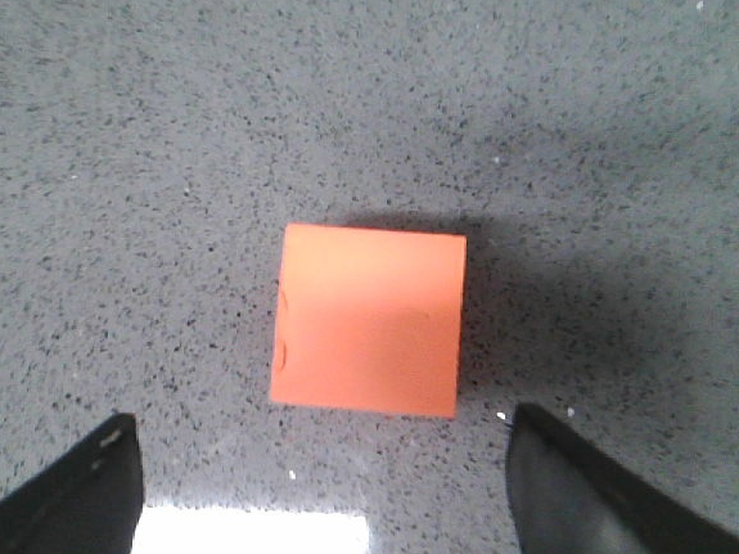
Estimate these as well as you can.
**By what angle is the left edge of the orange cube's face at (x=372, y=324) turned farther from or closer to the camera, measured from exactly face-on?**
Farther by 1°

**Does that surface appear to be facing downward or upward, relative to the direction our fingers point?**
Up

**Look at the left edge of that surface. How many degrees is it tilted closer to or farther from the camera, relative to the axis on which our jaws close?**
Farther by 4°

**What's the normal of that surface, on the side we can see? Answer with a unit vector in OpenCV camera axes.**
[-0.01, -0.16, -0.99]

